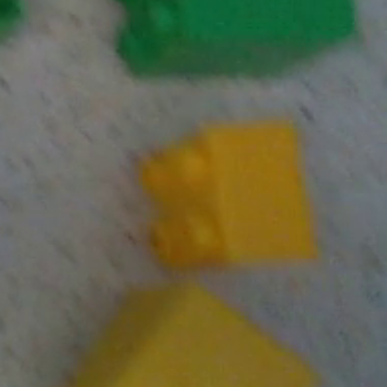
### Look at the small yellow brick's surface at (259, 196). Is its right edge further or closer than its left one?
further

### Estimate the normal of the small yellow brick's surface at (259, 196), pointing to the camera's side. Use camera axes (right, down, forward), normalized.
(0.42, -0.13, -0.90)

